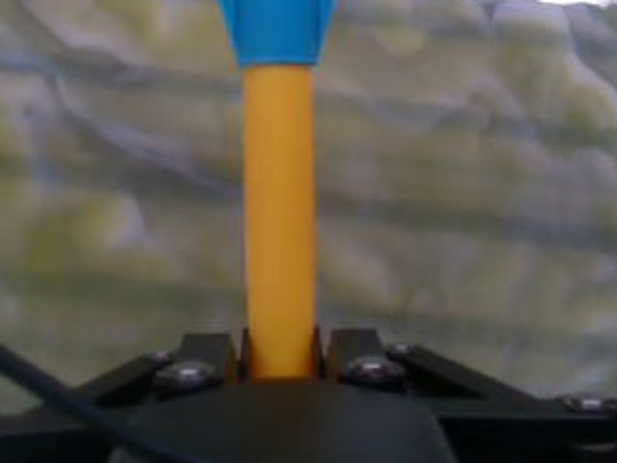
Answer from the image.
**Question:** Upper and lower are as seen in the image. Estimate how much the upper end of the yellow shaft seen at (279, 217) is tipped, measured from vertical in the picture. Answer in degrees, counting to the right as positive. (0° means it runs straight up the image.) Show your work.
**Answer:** Ends: upper (277, 66); lower (281, 376)
Result: -1

